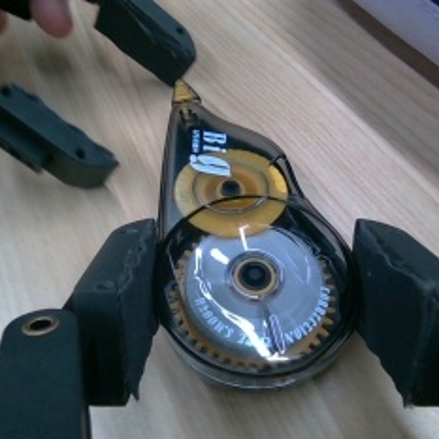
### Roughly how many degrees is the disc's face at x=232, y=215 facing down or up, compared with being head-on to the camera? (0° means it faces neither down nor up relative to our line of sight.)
36 degrees up

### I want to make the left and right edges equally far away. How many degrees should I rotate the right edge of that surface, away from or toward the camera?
turn it 2 degrees away from the camera

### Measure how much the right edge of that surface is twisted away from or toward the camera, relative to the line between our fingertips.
3 degrees toward

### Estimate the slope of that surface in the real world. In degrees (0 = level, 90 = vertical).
7 degrees

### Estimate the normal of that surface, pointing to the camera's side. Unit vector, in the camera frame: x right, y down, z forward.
x=-0.05, y=-0.58, z=-0.82

